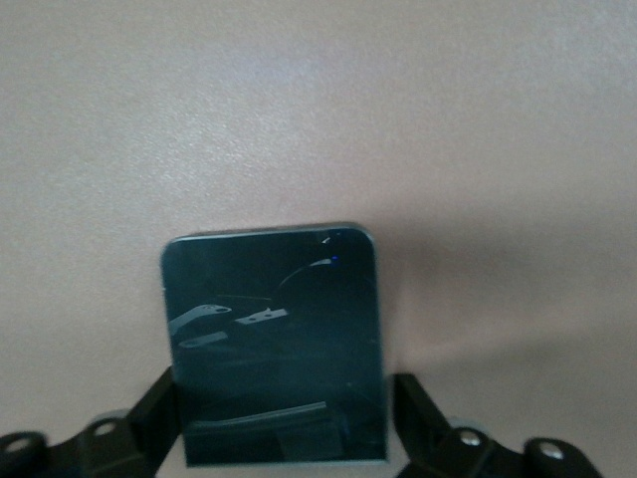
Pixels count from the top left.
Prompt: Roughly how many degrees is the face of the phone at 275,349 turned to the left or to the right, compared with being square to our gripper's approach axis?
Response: 5° left

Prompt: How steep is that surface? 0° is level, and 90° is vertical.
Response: 3°

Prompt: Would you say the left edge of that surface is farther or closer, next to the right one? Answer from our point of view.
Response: farther

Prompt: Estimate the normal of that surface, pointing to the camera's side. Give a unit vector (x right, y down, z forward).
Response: x=-0.09, y=0.03, z=-1.00

